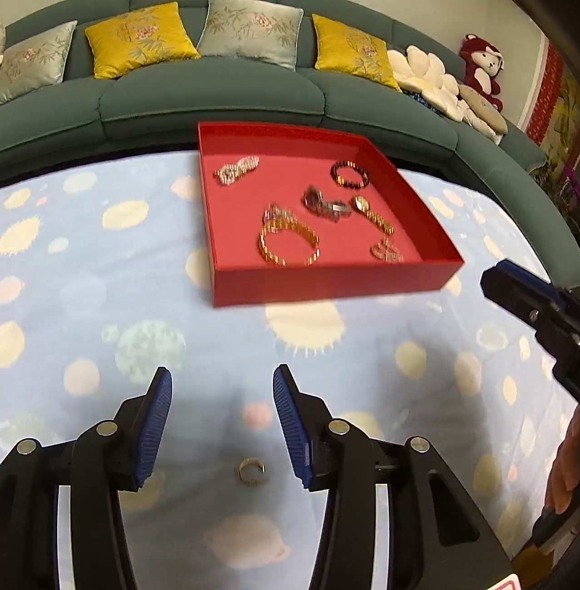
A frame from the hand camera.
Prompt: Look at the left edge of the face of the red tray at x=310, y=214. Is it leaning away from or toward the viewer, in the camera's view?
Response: toward the viewer

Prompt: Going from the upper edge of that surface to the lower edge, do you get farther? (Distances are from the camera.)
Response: nope

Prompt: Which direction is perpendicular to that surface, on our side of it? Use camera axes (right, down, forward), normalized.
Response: (0.23, -0.54, -0.81)

